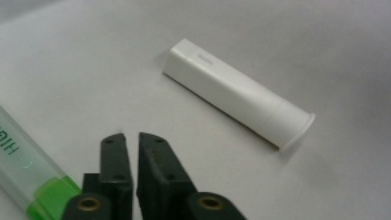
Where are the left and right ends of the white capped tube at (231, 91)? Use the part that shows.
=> (168, 52) and (302, 135)
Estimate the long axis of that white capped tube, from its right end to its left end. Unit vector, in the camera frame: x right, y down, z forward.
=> x=-0.81, y=-0.57, z=0.14
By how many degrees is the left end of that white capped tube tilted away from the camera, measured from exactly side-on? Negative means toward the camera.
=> 5
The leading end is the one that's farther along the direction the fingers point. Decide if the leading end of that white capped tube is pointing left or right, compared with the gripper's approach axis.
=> Left.
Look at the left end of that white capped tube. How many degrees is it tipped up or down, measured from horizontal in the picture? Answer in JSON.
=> {"direction": "up", "degrees": 32}
